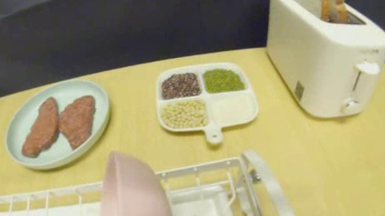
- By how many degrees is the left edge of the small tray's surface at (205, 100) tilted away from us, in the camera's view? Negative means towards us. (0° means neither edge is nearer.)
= 7
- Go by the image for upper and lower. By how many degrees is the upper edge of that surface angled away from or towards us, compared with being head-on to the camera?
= Away from us by 44 degrees.
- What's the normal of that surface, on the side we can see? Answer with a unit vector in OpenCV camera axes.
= (-0.12, -0.67, -0.73)
